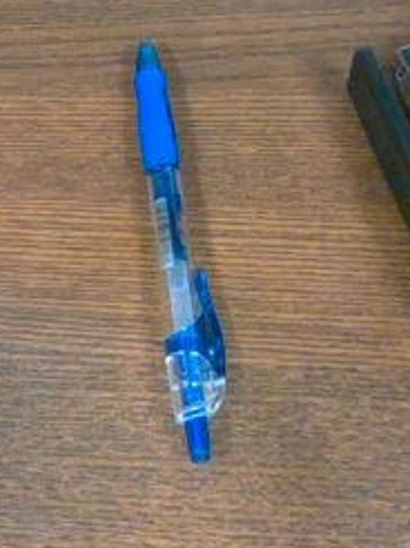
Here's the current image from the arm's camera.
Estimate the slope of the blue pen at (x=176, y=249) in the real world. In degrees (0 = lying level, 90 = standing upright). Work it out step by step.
Ends: lower (x=211, y=461); upper (x=141, y=41)
Axis, upper to lower (right, down, forward): [0.16, 0.89, -0.42]
Up: [0.01, -0.45, -0.89]
Result: 2 deg
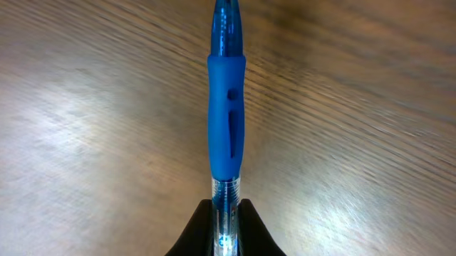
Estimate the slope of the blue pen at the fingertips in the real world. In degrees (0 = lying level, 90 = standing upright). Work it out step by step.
Ends: upper (x=227, y=0); lower (x=224, y=255)
Axis, lower to upper (right, down, forward): [0.01, -0.98, -0.21]
Up: [-0.13, 0.38, -0.92]
Result: 10 deg
